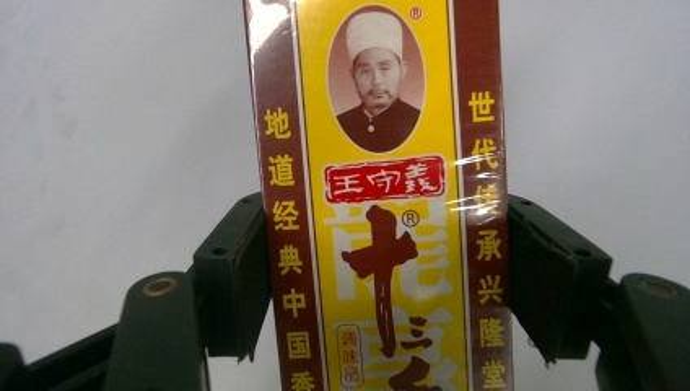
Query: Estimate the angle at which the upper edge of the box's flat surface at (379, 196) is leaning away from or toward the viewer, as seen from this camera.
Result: 6 degrees toward.
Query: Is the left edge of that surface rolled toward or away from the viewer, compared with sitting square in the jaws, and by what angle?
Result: 1 degree away.
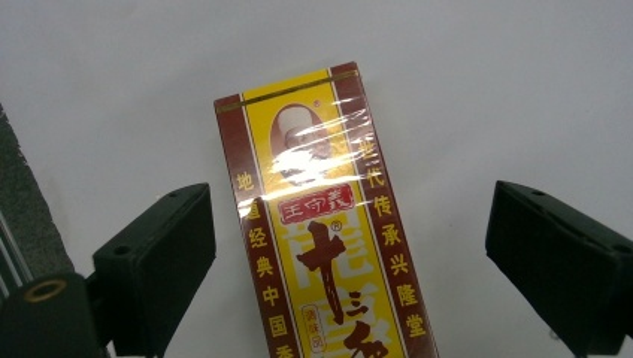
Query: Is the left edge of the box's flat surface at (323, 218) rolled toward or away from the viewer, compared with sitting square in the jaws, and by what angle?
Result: 4 degrees away.
